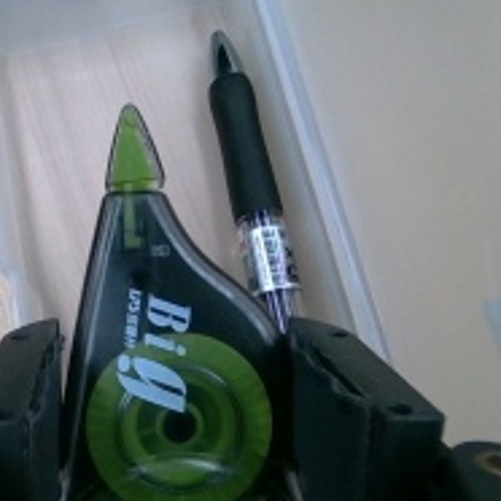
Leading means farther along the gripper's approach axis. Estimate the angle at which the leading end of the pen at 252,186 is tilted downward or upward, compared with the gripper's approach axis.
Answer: Up by 54°.
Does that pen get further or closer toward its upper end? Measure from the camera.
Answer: Further.
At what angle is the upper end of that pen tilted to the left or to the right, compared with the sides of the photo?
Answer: Left by 13°.
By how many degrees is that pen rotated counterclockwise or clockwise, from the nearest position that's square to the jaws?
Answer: CCW by 10°.
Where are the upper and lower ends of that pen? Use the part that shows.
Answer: 215,32 and 286,329
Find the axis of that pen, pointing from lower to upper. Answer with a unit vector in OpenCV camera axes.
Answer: (-0.21, -0.90, 0.38)
